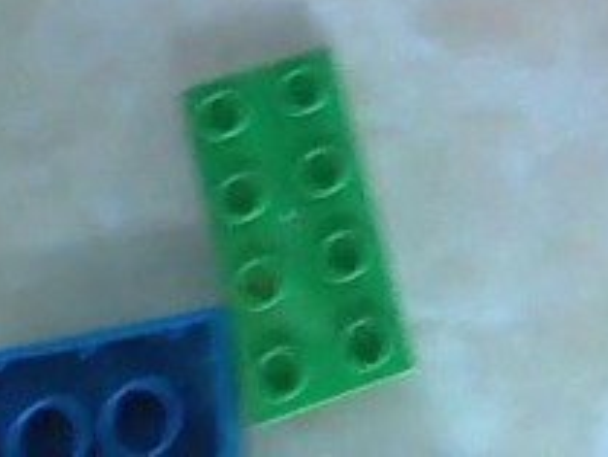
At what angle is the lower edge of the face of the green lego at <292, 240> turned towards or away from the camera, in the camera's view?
Towards the camera by 1 degree.

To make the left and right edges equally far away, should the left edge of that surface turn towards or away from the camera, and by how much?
Turn it towards the camera by 5 degrees.

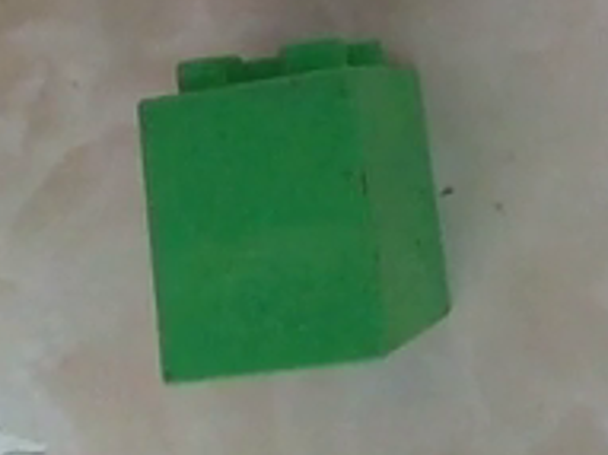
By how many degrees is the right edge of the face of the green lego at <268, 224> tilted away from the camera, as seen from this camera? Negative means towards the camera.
-22

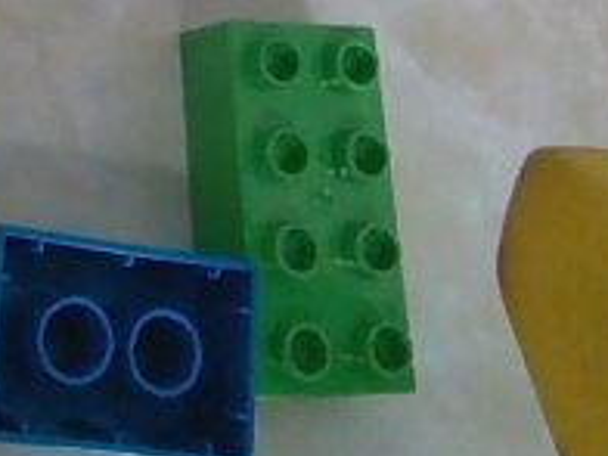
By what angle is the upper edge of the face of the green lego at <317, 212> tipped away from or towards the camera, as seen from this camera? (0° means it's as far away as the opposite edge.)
Away from the camera by 3 degrees.

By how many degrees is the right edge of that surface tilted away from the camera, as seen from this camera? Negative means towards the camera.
30

